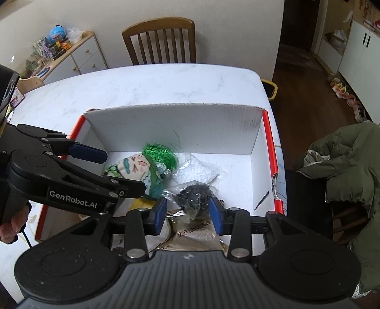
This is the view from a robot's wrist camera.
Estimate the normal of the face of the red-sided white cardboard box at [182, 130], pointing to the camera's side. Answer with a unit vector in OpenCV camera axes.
x=-0.10, y=0.81, z=-0.58

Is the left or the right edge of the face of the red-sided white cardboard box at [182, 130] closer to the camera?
Right.

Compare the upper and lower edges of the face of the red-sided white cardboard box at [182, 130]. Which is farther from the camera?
Lower.

